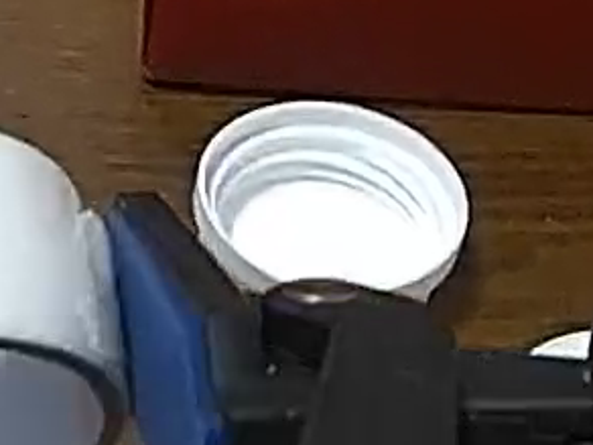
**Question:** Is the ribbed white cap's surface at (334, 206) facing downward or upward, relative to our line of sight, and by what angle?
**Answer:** 47° upward.

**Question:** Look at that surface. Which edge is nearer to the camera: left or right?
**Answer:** The left edge.

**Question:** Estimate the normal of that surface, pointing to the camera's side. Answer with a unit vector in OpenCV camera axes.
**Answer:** [0.16, -0.71, -0.69]

